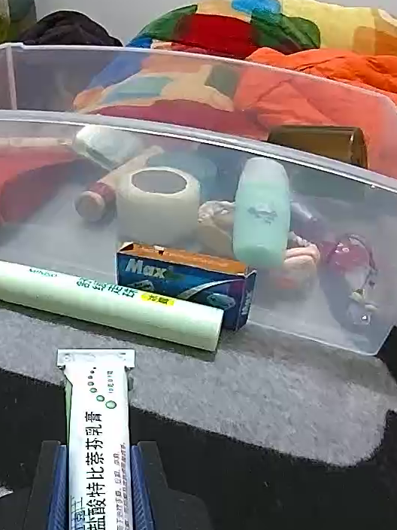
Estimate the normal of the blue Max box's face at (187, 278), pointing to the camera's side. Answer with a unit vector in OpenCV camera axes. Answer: x=-0.20, y=0.52, z=-0.83
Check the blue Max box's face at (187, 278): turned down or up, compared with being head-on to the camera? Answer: down
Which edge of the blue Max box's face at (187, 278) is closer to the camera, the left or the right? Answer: right
